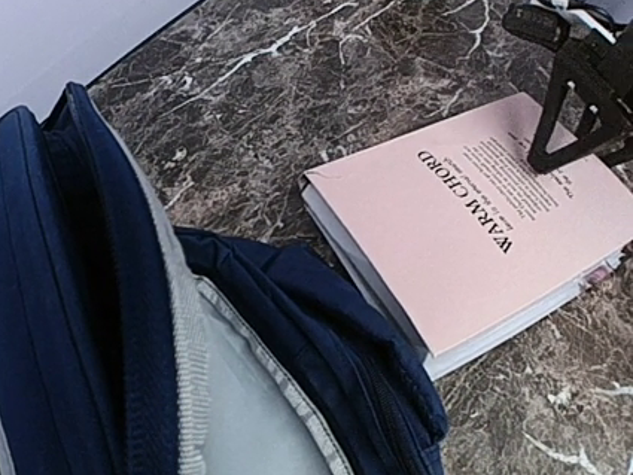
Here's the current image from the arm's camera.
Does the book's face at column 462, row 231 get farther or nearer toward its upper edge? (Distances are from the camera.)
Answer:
farther
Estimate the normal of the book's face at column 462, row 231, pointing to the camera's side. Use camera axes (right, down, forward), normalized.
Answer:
x=-0.04, y=-0.64, z=-0.77
